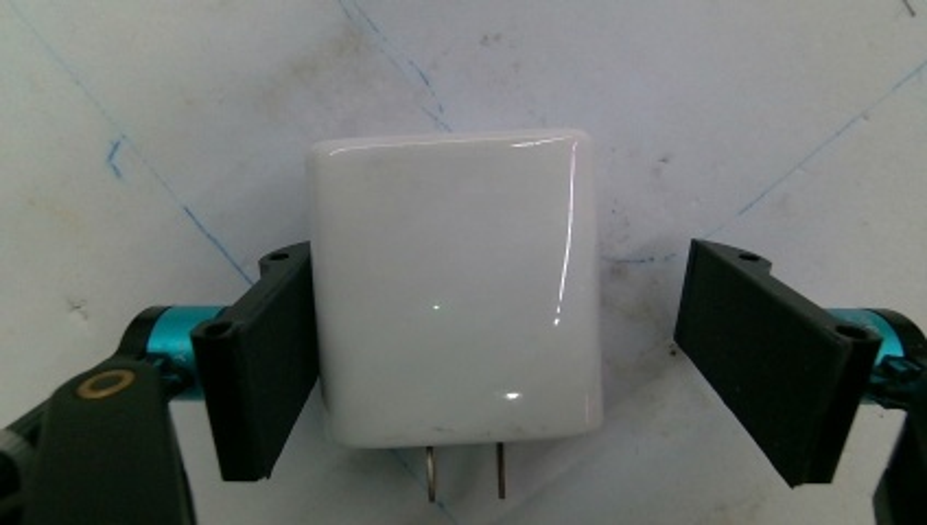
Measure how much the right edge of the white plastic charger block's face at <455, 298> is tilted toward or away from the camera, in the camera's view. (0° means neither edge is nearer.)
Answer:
1 degree toward the camera.
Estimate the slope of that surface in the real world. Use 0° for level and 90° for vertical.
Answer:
0 degrees.
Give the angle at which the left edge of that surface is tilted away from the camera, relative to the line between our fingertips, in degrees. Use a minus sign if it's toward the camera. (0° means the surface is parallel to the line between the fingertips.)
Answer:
0
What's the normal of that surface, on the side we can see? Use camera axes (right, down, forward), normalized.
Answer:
(0.01, 0.05, -1.00)
